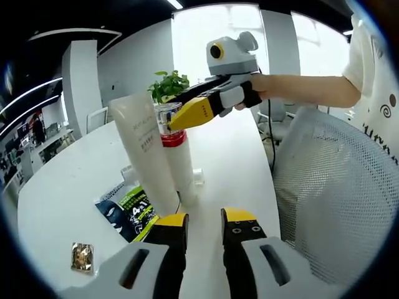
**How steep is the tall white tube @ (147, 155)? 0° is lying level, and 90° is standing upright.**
86°.

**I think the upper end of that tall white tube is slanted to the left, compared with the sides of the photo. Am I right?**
Yes.

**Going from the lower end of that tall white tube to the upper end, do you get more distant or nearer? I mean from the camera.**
Nearer.

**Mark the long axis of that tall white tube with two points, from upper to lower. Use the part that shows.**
(130, 94) and (172, 214)

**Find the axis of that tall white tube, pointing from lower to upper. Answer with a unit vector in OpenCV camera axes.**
x=-0.14, y=-0.88, z=-0.45

